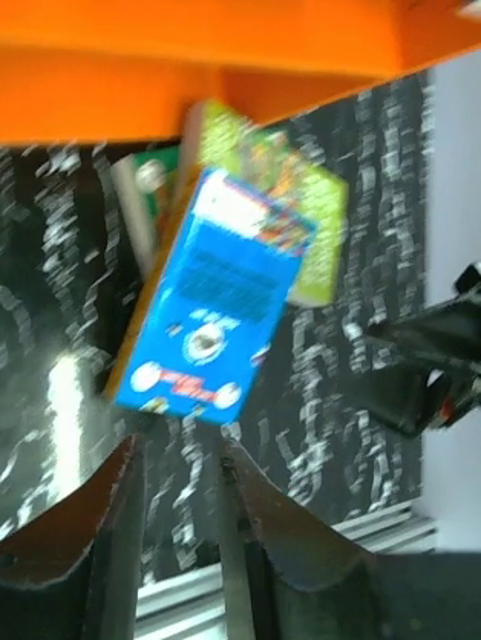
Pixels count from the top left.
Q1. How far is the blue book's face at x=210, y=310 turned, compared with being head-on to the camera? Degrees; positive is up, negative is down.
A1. -19

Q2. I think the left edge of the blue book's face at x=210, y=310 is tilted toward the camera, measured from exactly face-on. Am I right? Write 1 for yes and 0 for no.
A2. 1

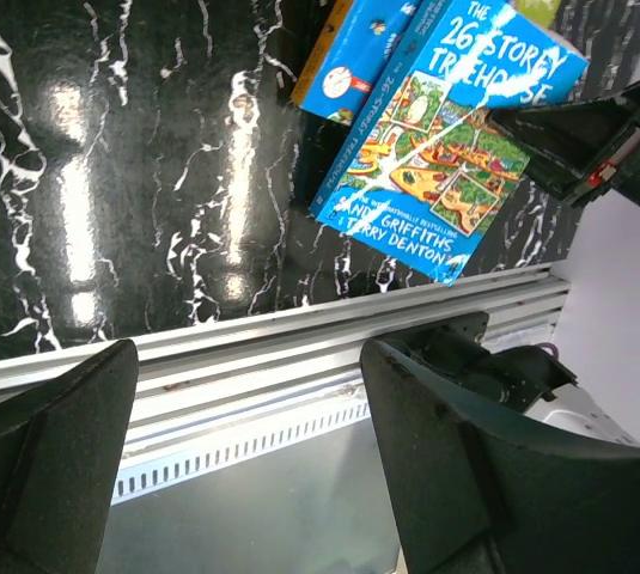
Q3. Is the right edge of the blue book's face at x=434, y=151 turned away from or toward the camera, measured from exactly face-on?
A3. Away

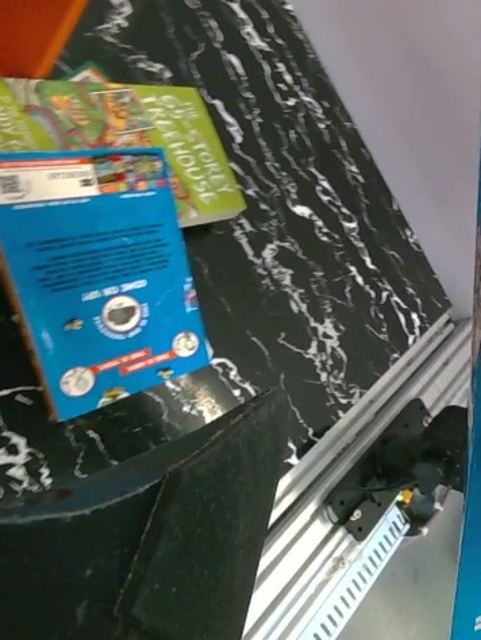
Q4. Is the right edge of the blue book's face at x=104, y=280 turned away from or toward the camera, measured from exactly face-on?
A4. Away

